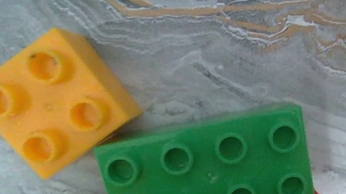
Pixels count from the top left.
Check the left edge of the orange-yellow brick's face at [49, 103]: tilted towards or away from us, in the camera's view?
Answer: away
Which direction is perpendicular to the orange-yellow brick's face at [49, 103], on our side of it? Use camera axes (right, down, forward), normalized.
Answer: (-0.12, 0.05, -0.99)
